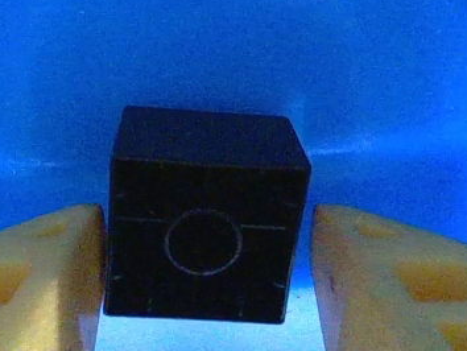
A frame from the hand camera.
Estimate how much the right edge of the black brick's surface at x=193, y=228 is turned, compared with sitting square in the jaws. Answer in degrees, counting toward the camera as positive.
0
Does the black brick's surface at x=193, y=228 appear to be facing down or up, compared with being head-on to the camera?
down
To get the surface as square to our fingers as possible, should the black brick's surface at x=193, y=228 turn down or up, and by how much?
turn it 13 deg down
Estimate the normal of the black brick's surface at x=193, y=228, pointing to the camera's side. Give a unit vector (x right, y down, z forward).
[0.06, 0.47, -0.88]
